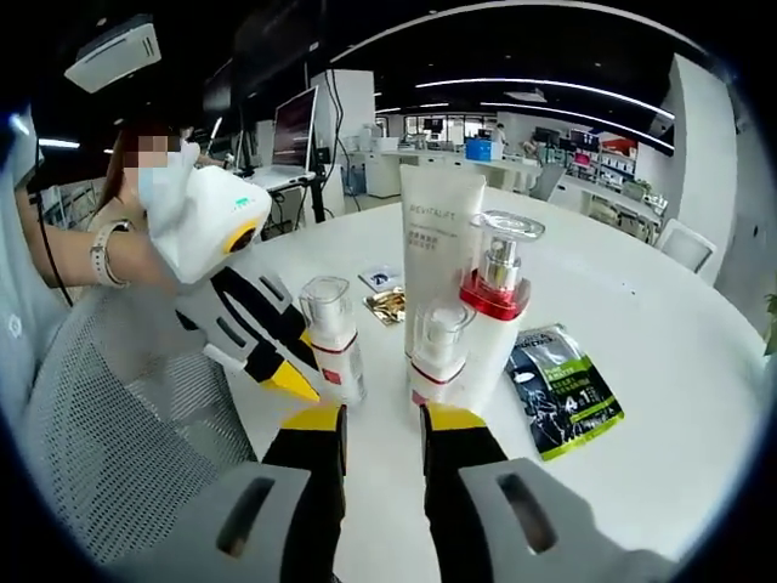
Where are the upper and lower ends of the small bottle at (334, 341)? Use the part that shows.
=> (318, 277) and (352, 405)
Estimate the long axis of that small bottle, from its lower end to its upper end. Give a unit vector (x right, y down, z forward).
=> (-0.06, -0.85, -0.53)
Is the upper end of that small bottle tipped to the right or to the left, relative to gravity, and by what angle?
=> To the left by 1 degree
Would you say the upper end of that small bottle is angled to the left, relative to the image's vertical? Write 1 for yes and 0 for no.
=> 1
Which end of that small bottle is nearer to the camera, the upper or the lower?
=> The upper end
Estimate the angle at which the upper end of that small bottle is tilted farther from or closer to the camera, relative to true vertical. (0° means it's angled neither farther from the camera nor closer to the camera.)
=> Farther from the camera by 3 degrees
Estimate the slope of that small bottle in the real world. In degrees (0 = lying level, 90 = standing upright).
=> 87 degrees
